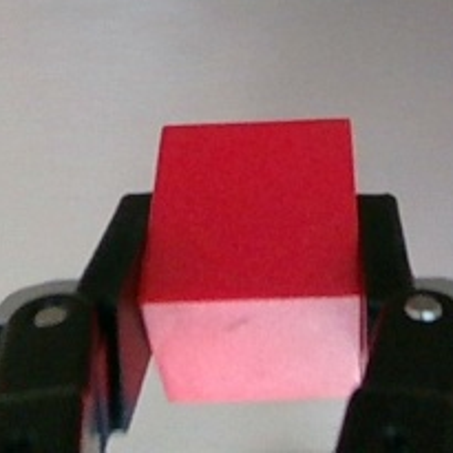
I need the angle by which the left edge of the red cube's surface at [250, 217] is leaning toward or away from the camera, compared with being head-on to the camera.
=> away from the camera by 5 deg
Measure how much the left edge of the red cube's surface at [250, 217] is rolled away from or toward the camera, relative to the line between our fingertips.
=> away from the camera by 1 deg
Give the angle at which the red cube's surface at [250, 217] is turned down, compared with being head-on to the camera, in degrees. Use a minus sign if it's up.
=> -34
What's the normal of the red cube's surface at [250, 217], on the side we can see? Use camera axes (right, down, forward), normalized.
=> [-0.09, -0.56, -0.82]
